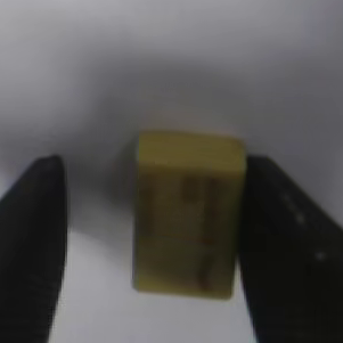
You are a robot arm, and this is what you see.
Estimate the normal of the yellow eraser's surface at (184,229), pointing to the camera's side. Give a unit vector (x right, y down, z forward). [-0.07, 0.54, -0.84]
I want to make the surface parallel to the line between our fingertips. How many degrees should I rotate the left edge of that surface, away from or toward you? turn it toward me by 6 degrees
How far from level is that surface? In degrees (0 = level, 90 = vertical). 1 degree
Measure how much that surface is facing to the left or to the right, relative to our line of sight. left by 4 degrees
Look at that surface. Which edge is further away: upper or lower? lower
